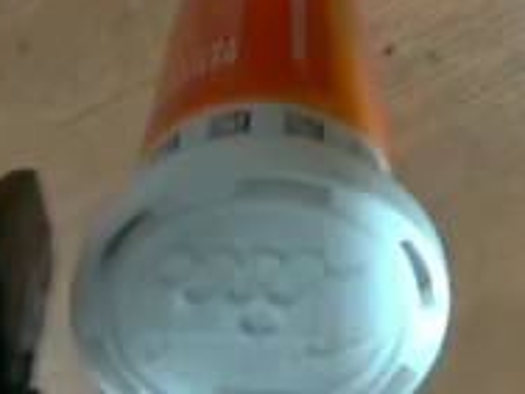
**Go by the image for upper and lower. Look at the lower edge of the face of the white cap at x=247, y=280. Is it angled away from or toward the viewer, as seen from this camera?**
Away.

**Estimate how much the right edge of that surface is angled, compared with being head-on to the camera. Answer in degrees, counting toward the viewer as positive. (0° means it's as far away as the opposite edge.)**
4

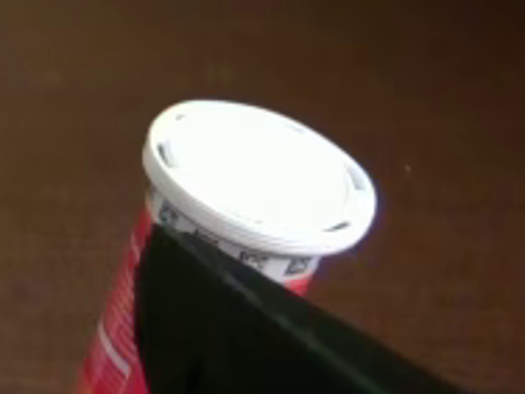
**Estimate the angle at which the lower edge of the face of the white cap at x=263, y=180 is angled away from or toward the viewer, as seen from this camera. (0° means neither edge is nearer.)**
50 degrees toward.

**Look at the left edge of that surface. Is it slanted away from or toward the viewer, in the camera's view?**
Toward.

